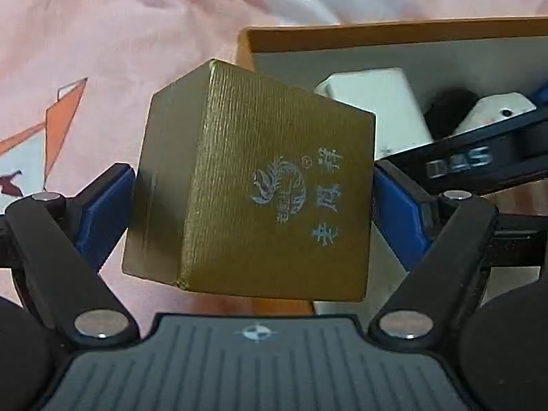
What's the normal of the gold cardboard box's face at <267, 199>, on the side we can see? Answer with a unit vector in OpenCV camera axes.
x=0.51, y=-0.03, z=-0.86
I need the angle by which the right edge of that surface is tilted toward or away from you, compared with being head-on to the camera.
30° away
